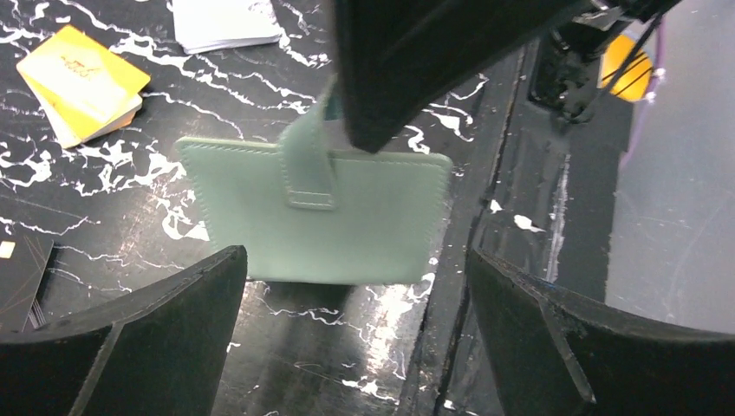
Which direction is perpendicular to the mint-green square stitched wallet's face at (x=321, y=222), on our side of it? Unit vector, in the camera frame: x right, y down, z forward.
x=-0.08, y=0.66, z=-0.75
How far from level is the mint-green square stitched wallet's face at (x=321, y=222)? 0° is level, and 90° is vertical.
60°
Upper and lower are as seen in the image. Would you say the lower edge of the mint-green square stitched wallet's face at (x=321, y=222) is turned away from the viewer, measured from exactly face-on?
yes
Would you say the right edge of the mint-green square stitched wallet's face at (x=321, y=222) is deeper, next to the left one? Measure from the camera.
no
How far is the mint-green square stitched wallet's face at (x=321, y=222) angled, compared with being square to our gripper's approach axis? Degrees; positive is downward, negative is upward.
-9
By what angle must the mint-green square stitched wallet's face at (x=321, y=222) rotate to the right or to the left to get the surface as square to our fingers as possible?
turn it 5° right
